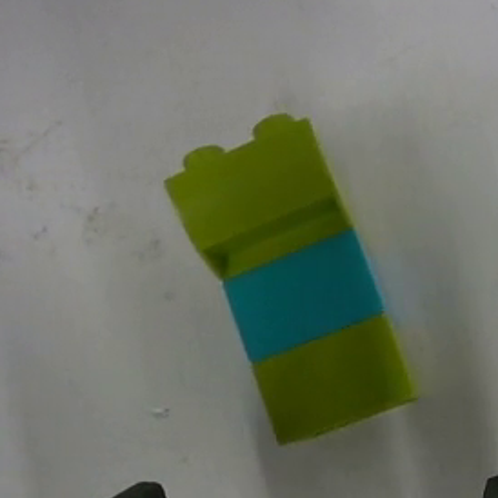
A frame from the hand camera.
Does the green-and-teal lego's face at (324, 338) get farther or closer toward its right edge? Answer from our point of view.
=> Closer
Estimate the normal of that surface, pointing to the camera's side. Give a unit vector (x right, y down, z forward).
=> [-0.29, -0.17, -0.94]
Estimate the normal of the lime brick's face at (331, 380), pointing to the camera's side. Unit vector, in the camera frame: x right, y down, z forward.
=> [-0.29, -0.18, -0.94]
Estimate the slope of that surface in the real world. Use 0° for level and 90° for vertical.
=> 1 degree
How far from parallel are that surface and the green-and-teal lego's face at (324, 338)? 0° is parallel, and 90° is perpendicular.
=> 1 degree
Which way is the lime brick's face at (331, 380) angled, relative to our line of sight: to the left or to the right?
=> To the left
